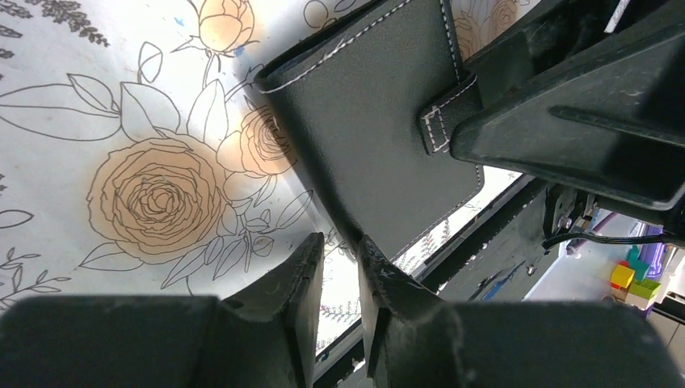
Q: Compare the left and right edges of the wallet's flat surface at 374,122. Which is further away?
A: Right
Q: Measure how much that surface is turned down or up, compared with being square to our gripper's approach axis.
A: 23° up
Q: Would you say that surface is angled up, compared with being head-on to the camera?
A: No
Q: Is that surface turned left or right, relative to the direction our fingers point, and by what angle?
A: 34° right
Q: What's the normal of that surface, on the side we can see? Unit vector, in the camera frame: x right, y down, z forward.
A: [0.52, 0.38, -0.76]
